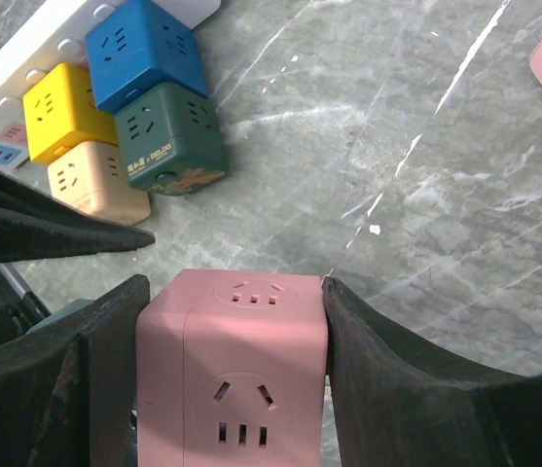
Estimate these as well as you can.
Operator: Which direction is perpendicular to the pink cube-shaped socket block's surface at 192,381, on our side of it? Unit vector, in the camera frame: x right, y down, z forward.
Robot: [-0.03, 0.16, -0.99]
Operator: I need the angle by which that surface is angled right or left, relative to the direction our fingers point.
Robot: 5 degrees left.
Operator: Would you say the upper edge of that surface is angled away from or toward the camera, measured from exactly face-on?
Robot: Toward.
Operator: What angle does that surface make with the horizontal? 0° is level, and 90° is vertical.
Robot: 27 degrees.
